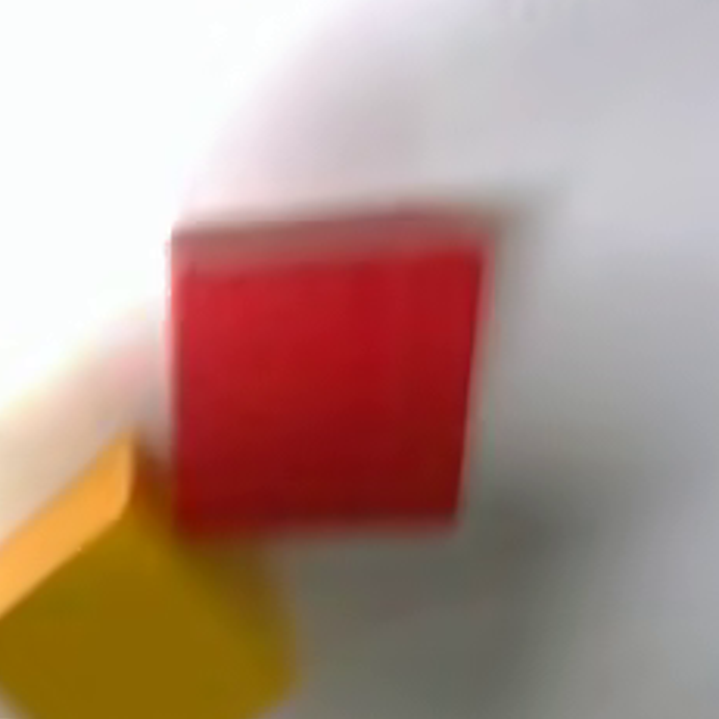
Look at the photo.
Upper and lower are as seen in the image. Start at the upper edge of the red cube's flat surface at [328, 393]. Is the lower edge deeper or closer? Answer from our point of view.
deeper
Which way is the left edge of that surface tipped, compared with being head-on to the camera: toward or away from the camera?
toward the camera
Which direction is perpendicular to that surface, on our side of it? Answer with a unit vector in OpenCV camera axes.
x=0.17, y=0.27, z=-0.95
